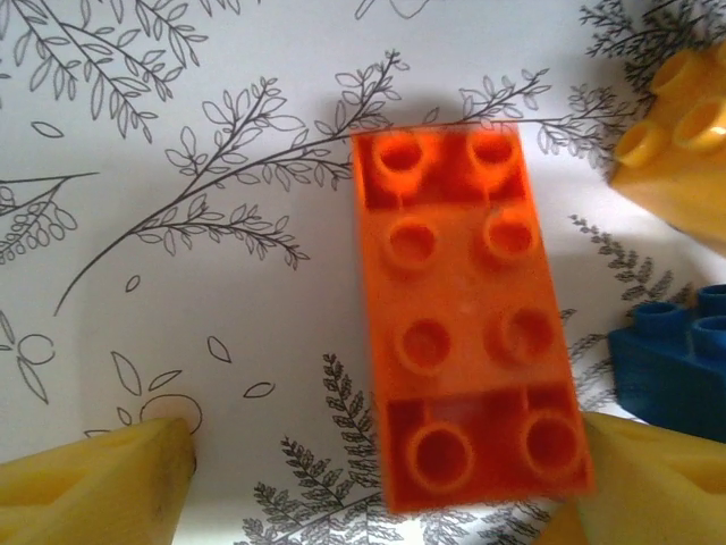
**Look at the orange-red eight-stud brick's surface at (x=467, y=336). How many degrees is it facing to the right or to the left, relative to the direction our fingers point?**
5 degrees to the right

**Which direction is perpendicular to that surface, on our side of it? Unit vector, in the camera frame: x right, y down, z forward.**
[0.04, -0.17, -0.98]

